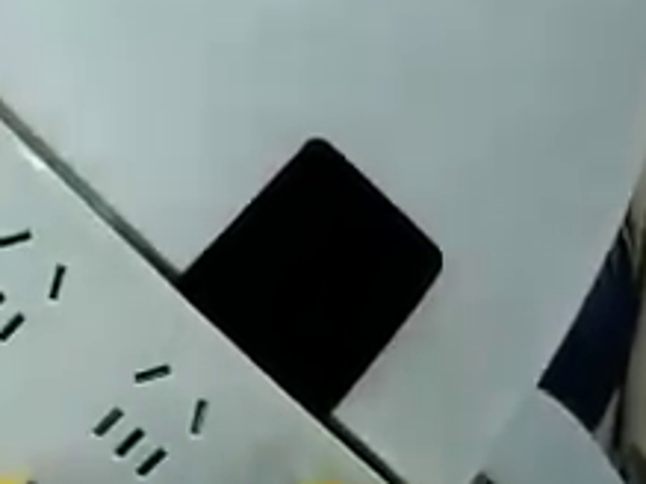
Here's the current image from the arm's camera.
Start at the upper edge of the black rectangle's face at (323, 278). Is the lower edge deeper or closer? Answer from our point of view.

closer

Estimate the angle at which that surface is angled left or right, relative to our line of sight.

right by 19°

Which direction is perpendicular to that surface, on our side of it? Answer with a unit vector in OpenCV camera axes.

x=0.32, y=-0.21, z=-0.92

